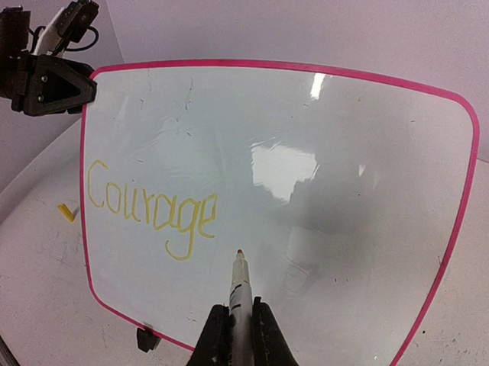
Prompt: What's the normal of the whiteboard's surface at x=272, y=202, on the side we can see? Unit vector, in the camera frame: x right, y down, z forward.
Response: (-0.26, 0.24, -0.94)

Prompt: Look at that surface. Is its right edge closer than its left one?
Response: yes

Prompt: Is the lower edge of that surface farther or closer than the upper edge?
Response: farther

